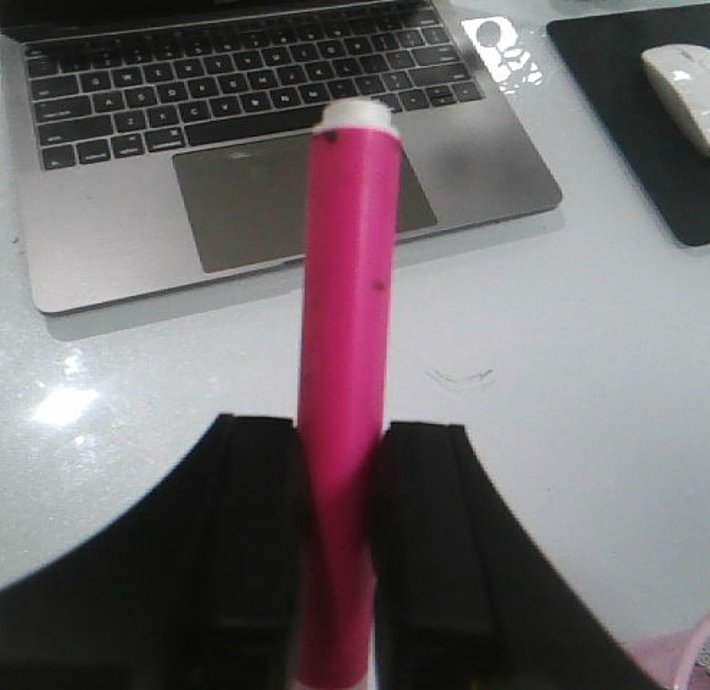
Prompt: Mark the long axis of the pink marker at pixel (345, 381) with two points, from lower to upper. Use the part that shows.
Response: (333, 689) and (356, 99)

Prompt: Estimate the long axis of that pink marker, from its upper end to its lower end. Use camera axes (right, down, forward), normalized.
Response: [-0.04, 1.00, 0.06]

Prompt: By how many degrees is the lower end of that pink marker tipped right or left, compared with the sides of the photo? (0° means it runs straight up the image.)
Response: 2° left

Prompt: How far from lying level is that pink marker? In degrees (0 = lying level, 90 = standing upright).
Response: 29°

